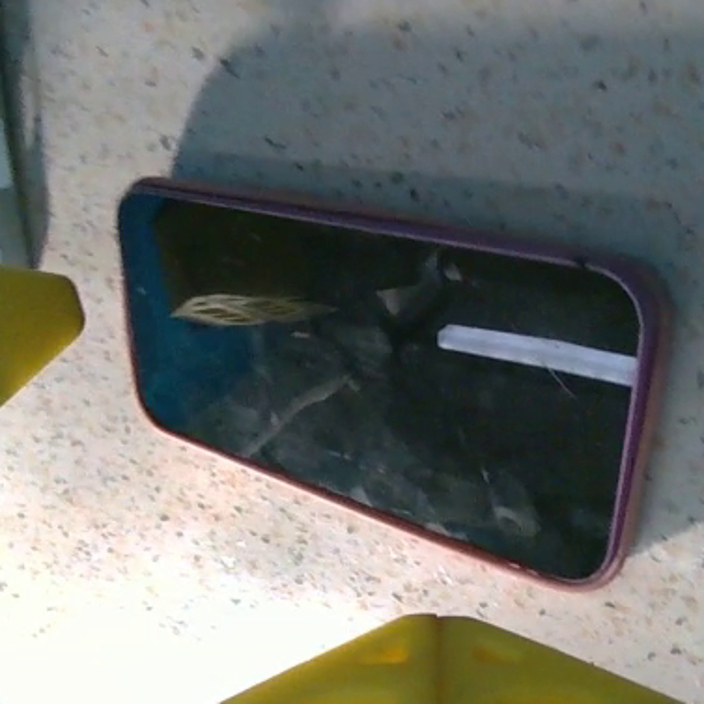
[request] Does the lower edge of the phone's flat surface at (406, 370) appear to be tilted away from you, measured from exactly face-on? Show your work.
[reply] Normal (right, down, forward): [-0.61, 0.20, -0.77]
Result: Yep
